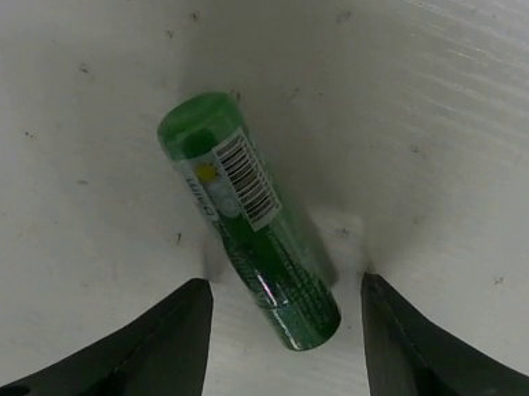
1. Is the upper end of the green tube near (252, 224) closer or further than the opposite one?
Closer
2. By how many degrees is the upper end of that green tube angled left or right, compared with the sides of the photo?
Left by 30°
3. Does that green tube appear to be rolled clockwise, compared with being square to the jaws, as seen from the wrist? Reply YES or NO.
NO
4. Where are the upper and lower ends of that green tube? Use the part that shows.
(183, 103) and (321, 343)
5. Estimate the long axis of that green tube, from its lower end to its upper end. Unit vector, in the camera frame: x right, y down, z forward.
(-0.42, -0.79, -0.45)
